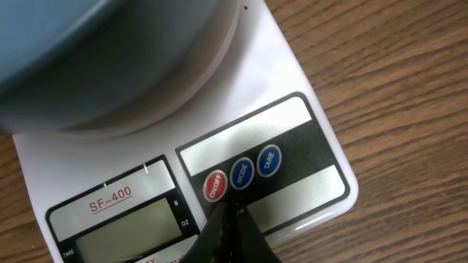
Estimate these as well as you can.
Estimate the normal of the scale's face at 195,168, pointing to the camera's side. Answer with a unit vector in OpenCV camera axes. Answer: [-0.06, -0.06, -1.00]
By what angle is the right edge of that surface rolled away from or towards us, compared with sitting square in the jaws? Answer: 3° towards
